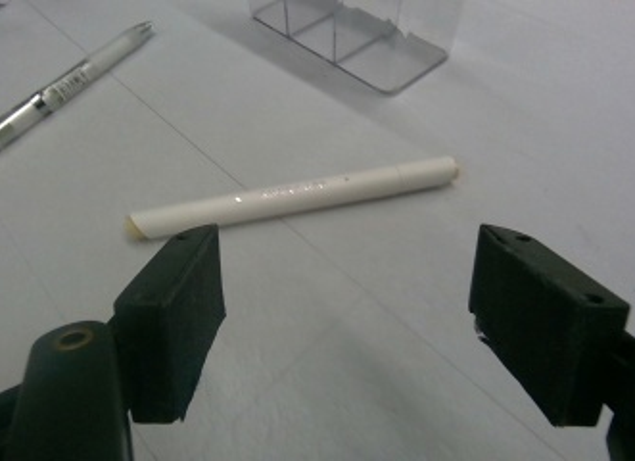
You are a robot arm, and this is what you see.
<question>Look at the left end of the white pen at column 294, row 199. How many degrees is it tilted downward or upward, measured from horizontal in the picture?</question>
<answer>Down by 10 degrees</answer>
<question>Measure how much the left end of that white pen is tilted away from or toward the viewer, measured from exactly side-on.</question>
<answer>Toward by 4 degrees</answer>
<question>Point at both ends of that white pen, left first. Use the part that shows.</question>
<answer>column 125, row 229 and column 460, row 169</answer>
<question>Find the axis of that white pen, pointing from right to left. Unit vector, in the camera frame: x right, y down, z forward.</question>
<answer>[-0.98, 0.18, -0.10]</answer>
